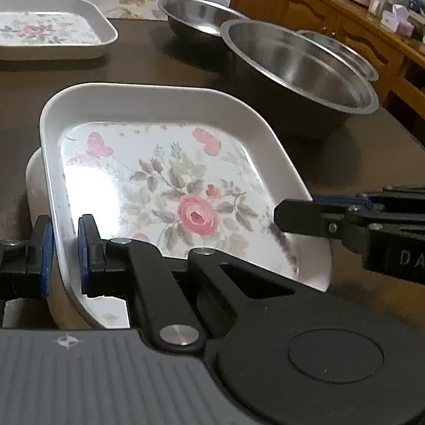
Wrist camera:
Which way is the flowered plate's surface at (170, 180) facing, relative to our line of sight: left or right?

Right.

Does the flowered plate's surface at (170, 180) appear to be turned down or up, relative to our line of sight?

Up.

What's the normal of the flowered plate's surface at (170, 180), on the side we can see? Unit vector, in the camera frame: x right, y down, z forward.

[0.42, -0.54, -0.73]

